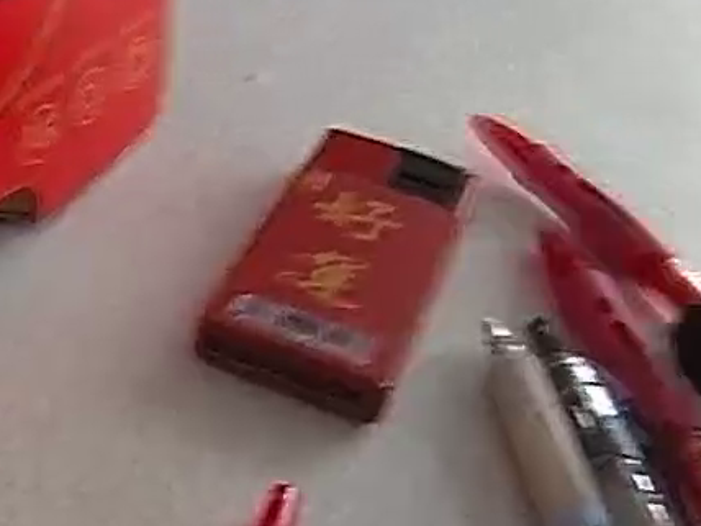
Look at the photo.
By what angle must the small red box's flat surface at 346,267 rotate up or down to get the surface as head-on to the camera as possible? Turn it 48° down
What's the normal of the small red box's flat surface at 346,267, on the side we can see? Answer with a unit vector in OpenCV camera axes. [0.18, -0.73, -0.66]
